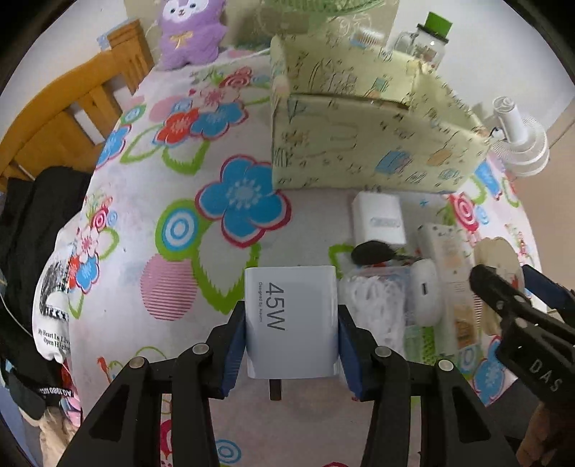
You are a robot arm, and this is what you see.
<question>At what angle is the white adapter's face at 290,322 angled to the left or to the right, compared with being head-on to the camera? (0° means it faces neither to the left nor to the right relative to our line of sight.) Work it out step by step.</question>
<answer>Normal (right, down, forward): [-0.03, -0.34, -0.94]
Result: left by 1°</answer>
